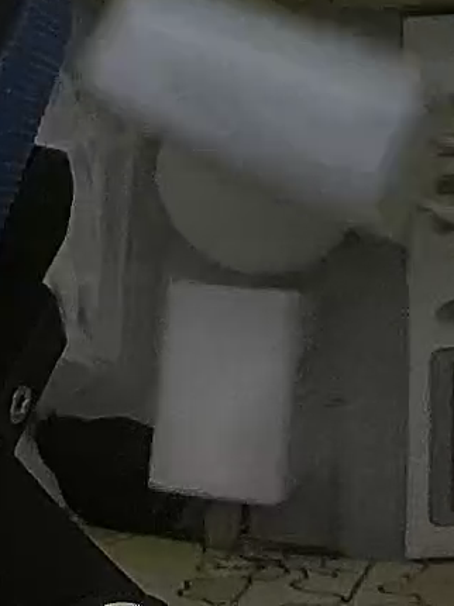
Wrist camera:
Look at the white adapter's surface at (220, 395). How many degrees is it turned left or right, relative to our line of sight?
13° left

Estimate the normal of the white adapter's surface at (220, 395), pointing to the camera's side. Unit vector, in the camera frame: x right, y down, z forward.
x=-0.22, y=0.04, z=-0.97

